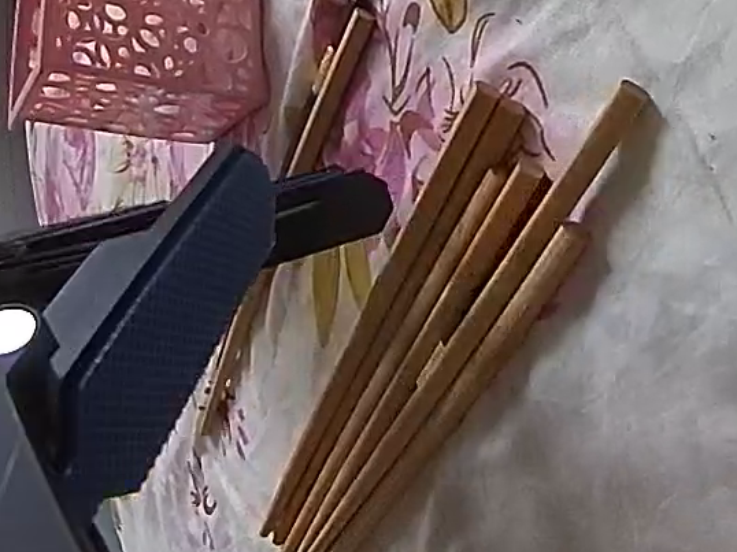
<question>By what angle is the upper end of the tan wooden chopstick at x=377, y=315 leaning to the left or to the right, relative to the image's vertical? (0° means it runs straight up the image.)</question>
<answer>to the right by 26°</answer>
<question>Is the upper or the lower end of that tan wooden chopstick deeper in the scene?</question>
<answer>the lower end</answer>
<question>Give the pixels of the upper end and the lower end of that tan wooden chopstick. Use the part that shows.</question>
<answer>x=490, y=90 and x=269, y=536</answer>
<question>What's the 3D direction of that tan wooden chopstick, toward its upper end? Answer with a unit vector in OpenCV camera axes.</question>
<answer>(0.35, -0.72, -0.60)</answer>
